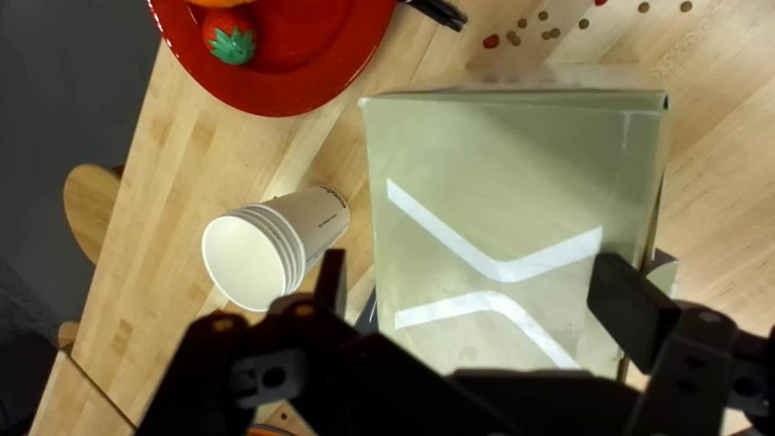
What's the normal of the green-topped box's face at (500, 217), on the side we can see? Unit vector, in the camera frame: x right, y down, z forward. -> x=-0.47, y=0.34, z=-0.82
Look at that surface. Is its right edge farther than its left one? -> no
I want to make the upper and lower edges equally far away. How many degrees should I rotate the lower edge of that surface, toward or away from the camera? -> turn it toward the camera by 21 degrees
